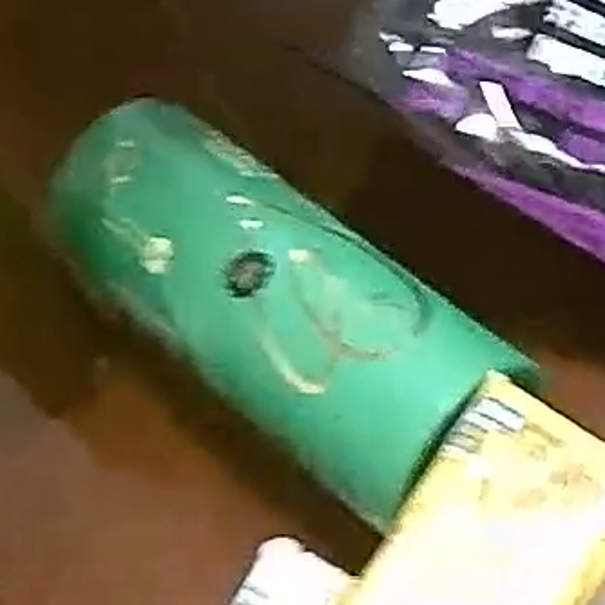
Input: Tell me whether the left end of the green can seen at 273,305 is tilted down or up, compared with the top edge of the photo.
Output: Up.
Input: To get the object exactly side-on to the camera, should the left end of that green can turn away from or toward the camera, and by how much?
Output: Turn it 37° toward the camera.
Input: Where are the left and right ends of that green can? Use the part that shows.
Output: 77,135 and 477,470
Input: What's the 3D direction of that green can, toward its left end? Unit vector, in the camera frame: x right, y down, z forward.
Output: x=-0.65, y=-0.51, z=0.57
